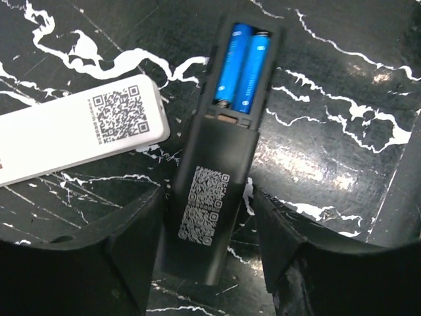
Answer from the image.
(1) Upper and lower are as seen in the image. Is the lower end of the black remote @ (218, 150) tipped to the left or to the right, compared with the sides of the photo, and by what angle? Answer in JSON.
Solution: {"direction": "left", "degrees": 17}
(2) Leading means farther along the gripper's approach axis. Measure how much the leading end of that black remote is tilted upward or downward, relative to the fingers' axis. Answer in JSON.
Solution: {"direction": "up", "degrees": 41}
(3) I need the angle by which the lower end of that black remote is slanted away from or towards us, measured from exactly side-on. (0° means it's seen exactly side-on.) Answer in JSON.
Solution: {"direction": "towards", "degrees": 3}
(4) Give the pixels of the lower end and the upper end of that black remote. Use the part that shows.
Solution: (180, 279) and (259, 16)
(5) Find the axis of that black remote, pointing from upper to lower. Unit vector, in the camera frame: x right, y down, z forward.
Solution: [-0.29, 0.96, -0.01]
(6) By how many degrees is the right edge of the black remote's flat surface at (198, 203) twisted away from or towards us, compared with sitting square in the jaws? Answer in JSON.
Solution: {"direction": "towards", "degrees": 4}
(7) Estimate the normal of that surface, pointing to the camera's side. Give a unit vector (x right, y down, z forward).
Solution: [-0.07, 0.02, -1.00]
